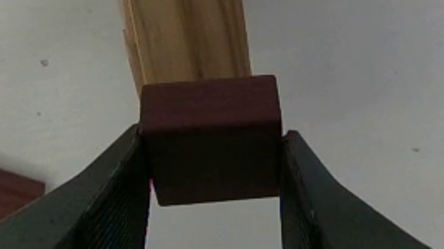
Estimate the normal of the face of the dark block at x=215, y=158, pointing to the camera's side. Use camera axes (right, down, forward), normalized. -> [0.05, 0.77, -0.63]
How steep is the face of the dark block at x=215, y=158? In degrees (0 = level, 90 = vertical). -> 25°.
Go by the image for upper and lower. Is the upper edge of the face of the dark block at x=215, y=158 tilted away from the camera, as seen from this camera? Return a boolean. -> False
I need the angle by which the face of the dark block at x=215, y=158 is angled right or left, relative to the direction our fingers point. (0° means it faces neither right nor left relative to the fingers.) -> Right by 5°.
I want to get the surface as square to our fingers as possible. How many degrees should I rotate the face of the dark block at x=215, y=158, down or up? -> Turn it down by 6°.
